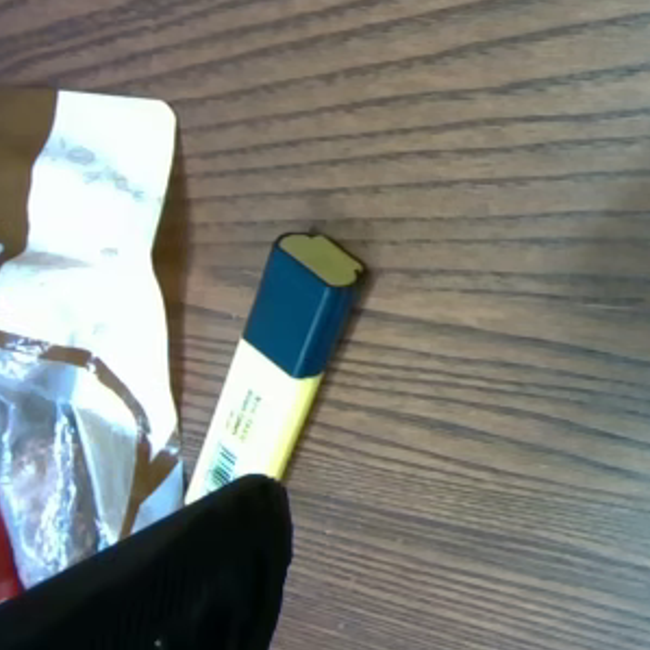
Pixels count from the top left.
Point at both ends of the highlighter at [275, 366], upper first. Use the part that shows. [323, 236] and [222, 509]
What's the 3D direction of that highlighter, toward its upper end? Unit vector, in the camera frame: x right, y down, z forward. (0.26, -0.73, -0.63)
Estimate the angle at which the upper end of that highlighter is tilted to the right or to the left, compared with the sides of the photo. 20 deg right.
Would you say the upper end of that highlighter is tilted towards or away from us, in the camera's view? Towards.
